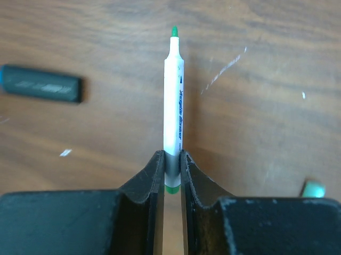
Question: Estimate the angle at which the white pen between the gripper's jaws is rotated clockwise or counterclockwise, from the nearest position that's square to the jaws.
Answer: CW by 1°

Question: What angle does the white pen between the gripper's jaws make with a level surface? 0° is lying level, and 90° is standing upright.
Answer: 4°

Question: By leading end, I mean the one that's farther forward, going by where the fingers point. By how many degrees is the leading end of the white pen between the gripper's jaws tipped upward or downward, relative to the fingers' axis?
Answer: up by 47°

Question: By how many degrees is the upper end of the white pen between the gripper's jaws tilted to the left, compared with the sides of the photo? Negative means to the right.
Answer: -1

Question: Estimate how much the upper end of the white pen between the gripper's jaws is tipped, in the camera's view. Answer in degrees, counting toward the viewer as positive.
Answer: 3

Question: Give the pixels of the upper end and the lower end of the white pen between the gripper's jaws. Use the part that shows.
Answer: (174, 26) and (171, 193)

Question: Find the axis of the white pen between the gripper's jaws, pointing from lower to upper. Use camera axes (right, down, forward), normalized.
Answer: x=0.02, y=-0.99, z=-0.11

